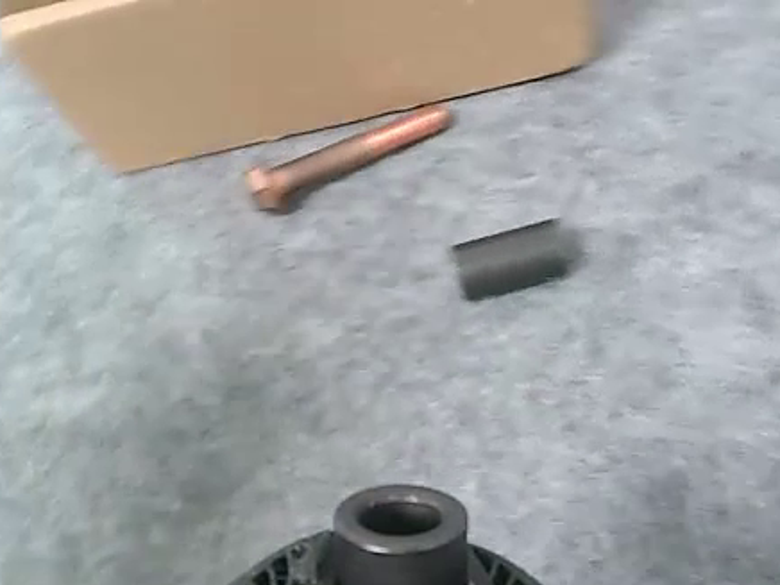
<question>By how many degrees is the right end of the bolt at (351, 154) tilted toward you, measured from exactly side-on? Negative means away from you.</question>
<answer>-6</answer>
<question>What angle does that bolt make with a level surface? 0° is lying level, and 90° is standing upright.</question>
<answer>5 degrees</answer>
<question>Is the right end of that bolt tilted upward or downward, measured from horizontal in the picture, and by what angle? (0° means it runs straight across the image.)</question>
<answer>23 degrees upward</answer>
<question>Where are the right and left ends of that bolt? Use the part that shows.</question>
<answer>(450, 112) and (253, 195)</answer>
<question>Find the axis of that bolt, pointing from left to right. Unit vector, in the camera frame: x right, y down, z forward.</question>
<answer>(0.91, -0.40, 0.08)</answer>
